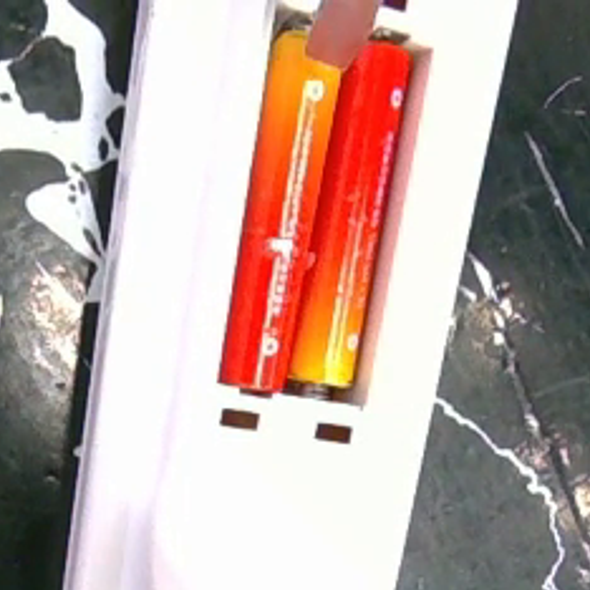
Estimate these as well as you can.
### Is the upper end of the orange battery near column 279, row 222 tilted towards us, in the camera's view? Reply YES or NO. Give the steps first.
Ends: upper column 310, row 32; lower column 251, row 390
Axis, lower to upper (right, down, forward): x=0.16, y=-0.98, z=0.08
Result: NO

